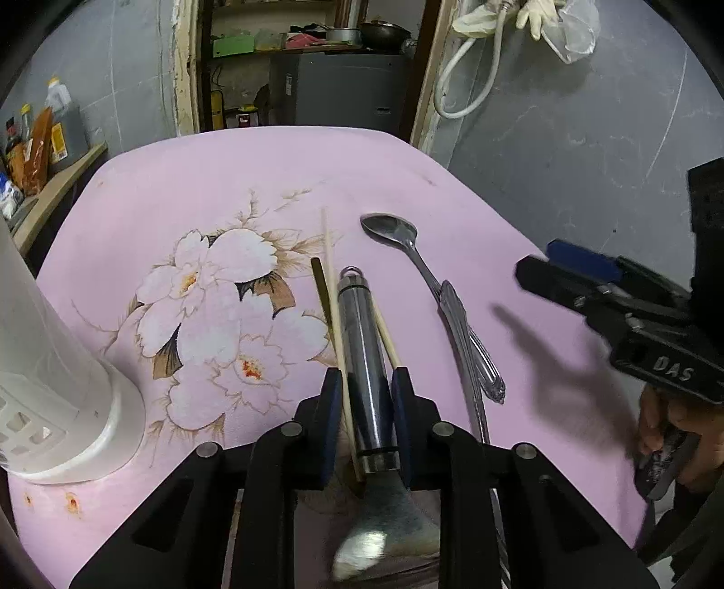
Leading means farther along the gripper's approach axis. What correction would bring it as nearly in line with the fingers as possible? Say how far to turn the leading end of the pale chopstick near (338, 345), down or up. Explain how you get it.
Ends: upper (324, 207); lower (358, 481)
Axis, lower to upper (right, down, forward): x=-0.15, y=-0.72, z=0.68
Fingers: x=-0.01, y=-0.23, z=0.97
Result: Turn it down by 34°.
